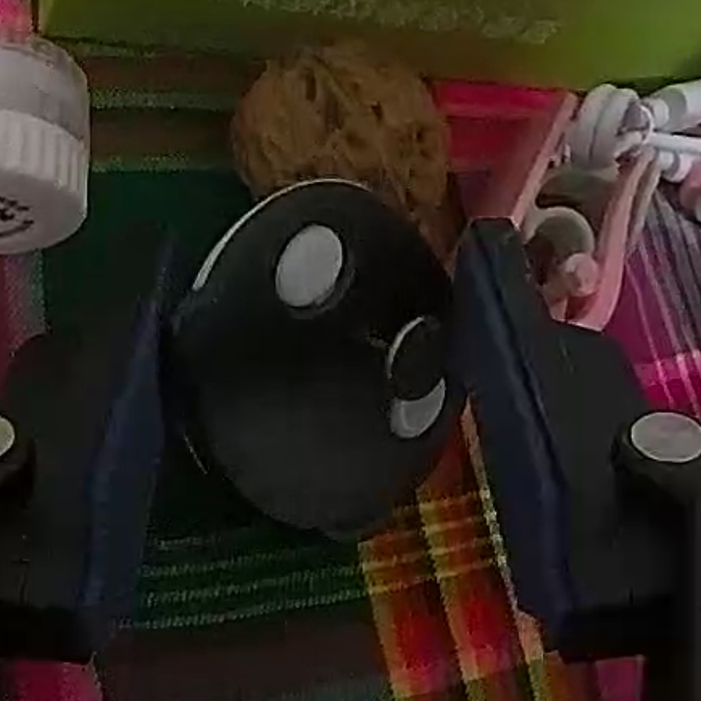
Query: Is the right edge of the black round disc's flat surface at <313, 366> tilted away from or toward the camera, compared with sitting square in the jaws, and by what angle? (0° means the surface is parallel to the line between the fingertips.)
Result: 27° away
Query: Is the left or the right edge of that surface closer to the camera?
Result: left
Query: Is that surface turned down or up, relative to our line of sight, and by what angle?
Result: 14° down
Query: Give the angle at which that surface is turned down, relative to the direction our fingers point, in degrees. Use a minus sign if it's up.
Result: -23
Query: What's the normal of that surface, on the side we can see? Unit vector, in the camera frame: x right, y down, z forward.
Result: x=0.50, y=0.20, z=-0.84
